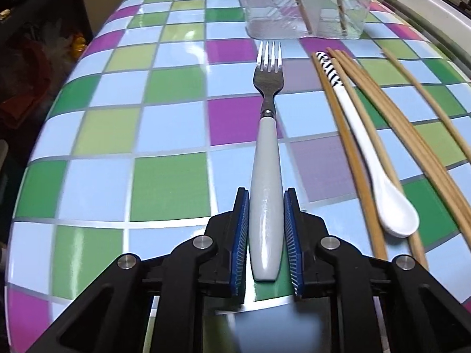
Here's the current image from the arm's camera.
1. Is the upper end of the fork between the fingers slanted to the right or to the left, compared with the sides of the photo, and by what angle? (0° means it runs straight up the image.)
To the right by 1 degree
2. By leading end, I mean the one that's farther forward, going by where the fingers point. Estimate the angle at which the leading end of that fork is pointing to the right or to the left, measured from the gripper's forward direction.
To the right by 1 degree
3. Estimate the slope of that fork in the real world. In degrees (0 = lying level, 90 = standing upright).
6 degrees
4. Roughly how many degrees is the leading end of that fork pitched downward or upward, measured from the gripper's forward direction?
Upward by 28 degrees
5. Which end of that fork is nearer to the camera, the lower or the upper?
The lower end
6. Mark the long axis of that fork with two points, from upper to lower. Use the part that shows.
(269, 41) and (264, 280)
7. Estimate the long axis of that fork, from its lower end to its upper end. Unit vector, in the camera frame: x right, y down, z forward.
(0.10, -0.80, 0.59)
